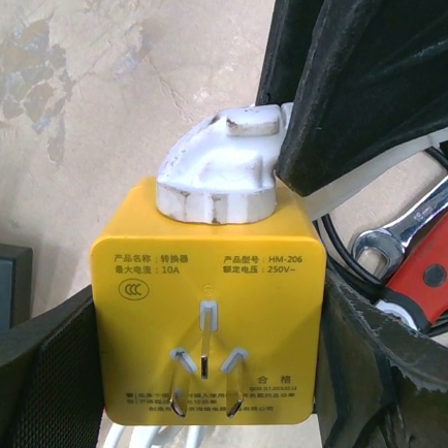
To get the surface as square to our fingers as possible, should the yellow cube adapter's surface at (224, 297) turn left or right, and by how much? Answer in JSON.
{"turn": "left", "degrees": 2}
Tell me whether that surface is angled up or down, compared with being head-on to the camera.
Down.
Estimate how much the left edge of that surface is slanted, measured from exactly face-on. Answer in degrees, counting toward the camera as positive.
0
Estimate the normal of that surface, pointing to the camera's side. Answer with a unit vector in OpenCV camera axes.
x=0.00, y=0.34, z=-0.94
